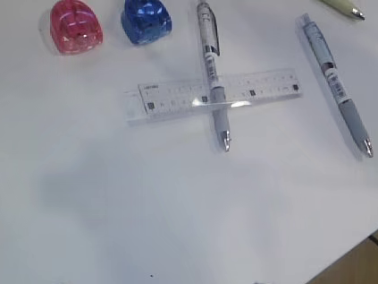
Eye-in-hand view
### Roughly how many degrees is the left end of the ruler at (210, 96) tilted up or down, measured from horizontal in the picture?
8 degrees down.

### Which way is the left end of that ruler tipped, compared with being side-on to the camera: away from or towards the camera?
Towards the camera.

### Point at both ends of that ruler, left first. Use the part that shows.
(125, 107) and (301, 83)

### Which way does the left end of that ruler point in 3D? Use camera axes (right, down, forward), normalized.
[-0.85, 0.15, -0.50]

